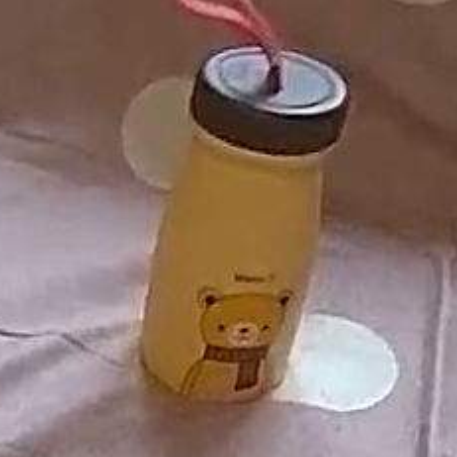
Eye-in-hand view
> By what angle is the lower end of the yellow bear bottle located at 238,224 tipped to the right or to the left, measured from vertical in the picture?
13 deg left.
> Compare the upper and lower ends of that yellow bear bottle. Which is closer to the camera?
Upper.
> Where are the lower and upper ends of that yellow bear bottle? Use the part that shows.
199,400 and 283,48
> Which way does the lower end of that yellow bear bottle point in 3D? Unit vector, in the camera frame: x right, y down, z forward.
x=-0.20, y=0.88, z=0.44
